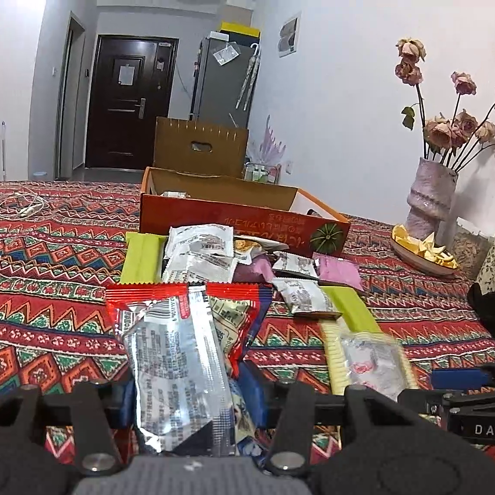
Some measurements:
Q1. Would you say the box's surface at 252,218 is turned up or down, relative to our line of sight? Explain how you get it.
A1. Normal (right, down, forward): x=0.24, y=0.44, z=-0.87
Result: down

